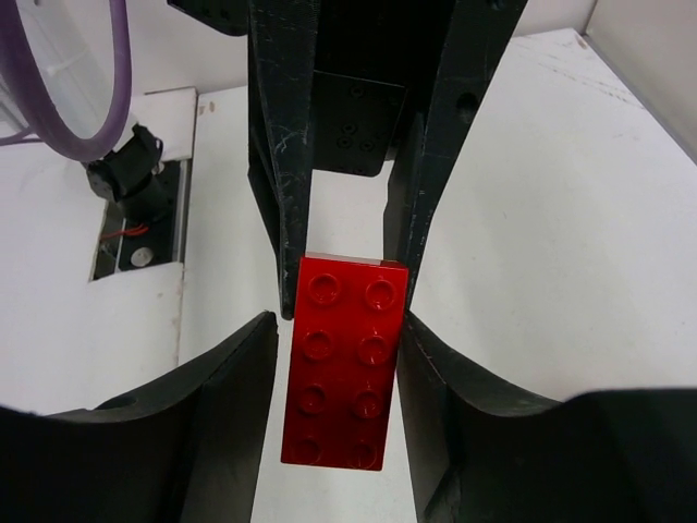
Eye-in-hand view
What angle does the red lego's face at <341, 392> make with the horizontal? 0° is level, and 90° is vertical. 40 degrees.
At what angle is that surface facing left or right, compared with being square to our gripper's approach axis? Right by 6 degrees.
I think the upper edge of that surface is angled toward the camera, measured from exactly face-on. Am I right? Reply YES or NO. YES
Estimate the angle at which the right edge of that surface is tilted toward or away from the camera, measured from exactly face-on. Away by 3 degrees.
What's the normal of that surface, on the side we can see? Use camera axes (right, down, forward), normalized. x=0.06, y=0.09, z=-0.99
